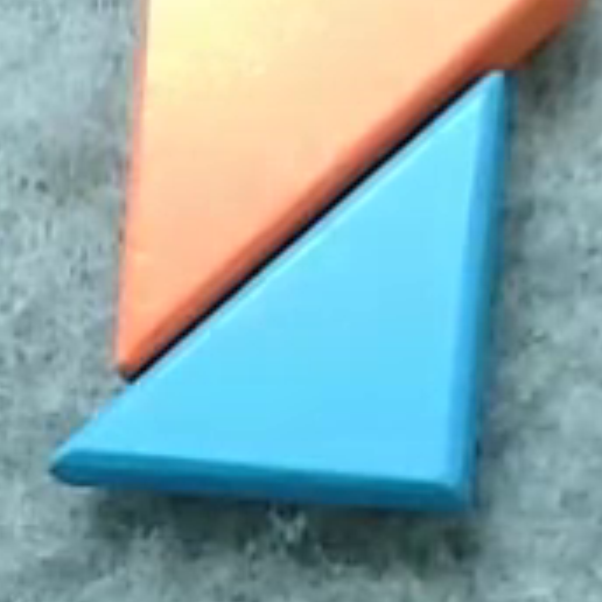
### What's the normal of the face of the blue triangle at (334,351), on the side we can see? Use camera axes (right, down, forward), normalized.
(-0.14, -0.35, -0.93)

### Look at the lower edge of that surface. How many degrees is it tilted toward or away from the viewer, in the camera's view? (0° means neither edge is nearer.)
Toward by 19 degrees.

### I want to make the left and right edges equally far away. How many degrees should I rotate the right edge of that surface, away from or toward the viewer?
Turn it away from the viewer by 7 degrees.

